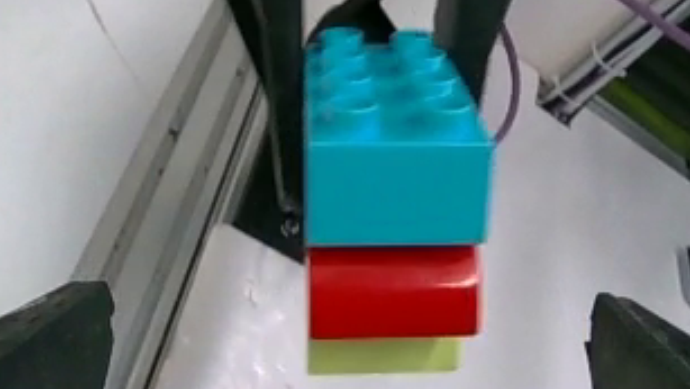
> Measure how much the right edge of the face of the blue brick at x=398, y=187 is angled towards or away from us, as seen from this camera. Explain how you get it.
Normal (right, down, forward): x=0.03, y=0.37, z=-0.93
Result: away by 5 deg
